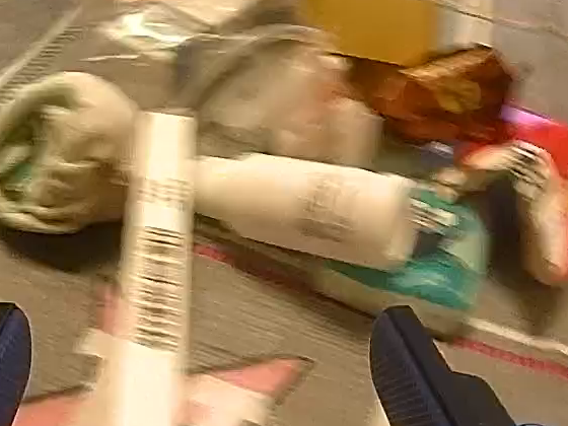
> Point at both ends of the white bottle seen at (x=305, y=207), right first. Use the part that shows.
(x=417, y=228) and (x=192, y=184)
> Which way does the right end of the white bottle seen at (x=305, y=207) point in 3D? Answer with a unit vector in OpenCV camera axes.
(0.87, 0.18, -0.45)
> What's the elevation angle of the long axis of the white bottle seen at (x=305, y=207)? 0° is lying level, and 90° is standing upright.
20 deg.
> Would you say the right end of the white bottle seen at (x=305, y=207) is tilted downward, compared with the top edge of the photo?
Yes.
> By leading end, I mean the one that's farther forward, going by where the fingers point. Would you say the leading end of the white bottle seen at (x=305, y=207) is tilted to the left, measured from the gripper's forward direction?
Yes.
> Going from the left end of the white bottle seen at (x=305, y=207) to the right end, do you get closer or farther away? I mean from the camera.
Closer.
